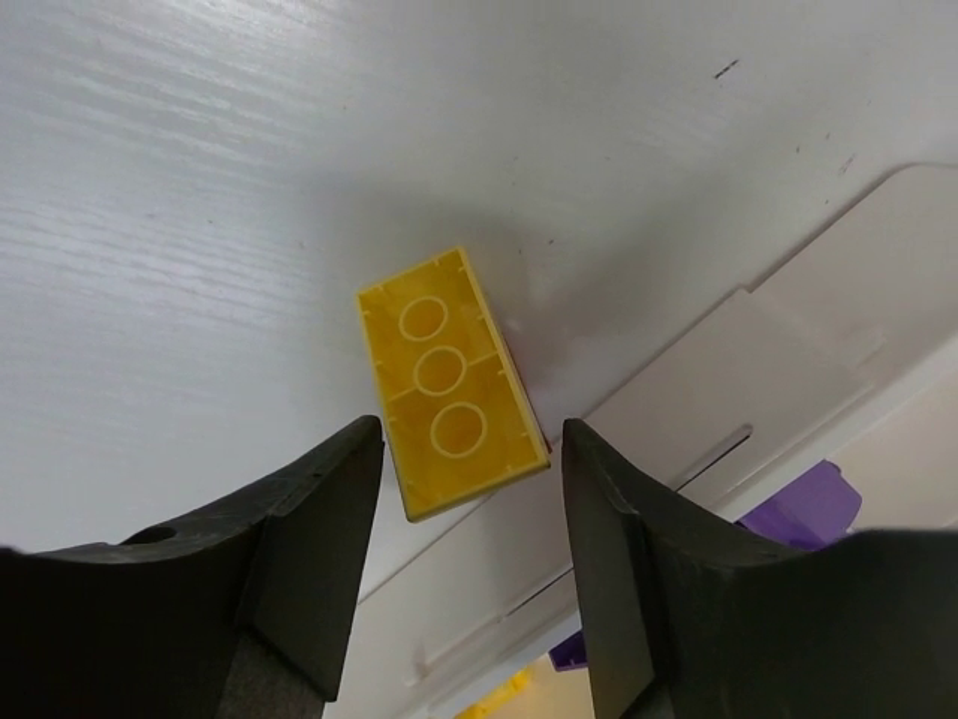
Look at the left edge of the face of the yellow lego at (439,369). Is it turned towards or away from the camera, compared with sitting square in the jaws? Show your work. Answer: Normal (right, down, forward): x=-0.29, y=-0.46, z=-0.84
Line between the fingertips: x=1.00, y=0.00, z=-0.03
Result: away from the camera
